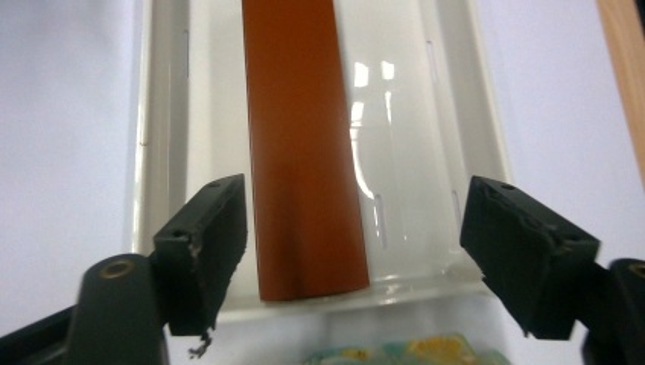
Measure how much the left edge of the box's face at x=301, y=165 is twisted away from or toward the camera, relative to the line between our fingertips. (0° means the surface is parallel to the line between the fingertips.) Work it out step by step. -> Normal (right, down, forward): x=0.14, y=-0.21, z=-0.97
Line between the fingertips: x=1.00, y=0.01, z=0.01
Result: Toward by 8°
